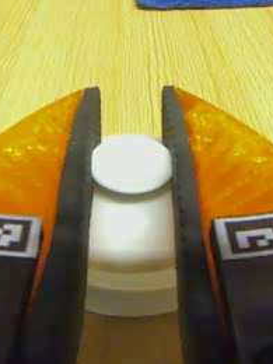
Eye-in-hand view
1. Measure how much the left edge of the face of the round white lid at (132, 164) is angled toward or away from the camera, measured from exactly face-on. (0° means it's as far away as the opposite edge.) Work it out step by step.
Normal (right, down, forward): (0.02, -0.54, -0.84)
Result: Toward by 1°
